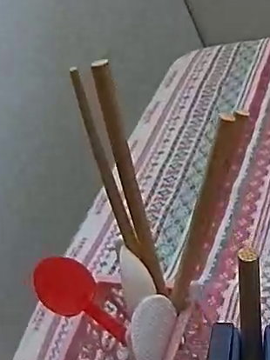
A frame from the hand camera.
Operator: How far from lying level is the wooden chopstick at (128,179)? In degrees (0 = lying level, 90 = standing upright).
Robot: 73°
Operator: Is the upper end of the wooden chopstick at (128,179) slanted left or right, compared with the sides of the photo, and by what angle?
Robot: 15° left
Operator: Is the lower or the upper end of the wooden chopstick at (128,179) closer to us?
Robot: upper
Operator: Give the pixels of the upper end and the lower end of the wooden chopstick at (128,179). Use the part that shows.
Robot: (98,61) and (161,296)
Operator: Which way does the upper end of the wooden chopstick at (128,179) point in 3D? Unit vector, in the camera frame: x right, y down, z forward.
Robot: x=-0.23, y=-0.85, z=-0.48
